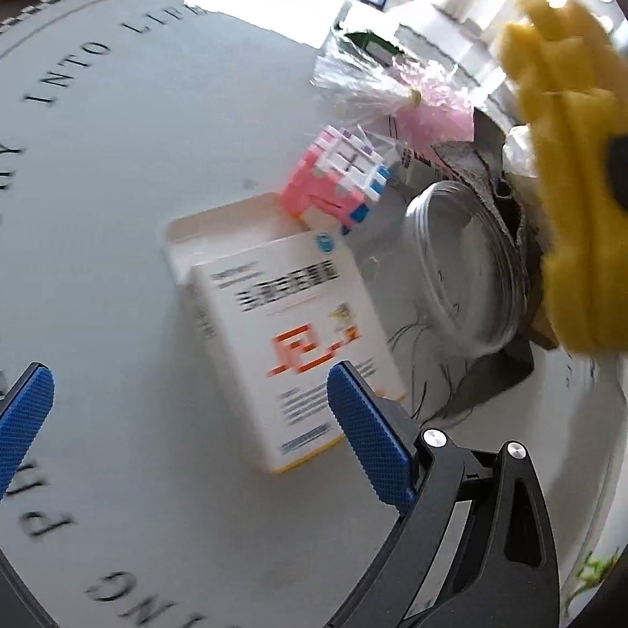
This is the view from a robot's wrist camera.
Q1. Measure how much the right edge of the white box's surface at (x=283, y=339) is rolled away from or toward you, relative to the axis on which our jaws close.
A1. 6 degrees away

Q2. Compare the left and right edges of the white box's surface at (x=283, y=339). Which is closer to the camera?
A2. left

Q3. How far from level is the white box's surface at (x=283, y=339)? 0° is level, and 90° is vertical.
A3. 0 degrees

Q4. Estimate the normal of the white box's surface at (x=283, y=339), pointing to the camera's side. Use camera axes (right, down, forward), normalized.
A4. [0.45, -0.23, -0.87]

